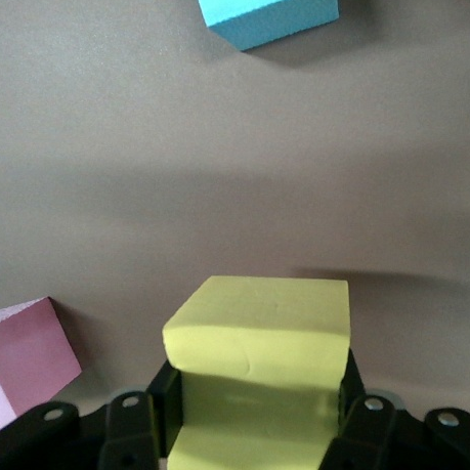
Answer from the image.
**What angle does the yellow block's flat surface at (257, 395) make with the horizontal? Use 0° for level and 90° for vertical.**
4°.

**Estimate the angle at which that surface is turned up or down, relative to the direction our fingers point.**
5° down.

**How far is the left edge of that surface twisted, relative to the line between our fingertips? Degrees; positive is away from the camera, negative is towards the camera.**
5

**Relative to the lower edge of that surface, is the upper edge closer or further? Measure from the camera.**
Closer.

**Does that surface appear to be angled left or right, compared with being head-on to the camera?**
Left.

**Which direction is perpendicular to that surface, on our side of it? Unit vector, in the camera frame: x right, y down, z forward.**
(-0.21, 0.18, -0.96)

